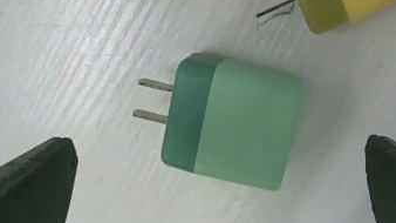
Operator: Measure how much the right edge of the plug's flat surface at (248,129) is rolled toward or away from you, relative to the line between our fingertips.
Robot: 8° toward me
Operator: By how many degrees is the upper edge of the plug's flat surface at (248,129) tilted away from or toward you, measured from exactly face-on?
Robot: 17° toward me
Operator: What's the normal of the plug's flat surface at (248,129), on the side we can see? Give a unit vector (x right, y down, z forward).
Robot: x=-0.18, y=0.26, z=-0.95
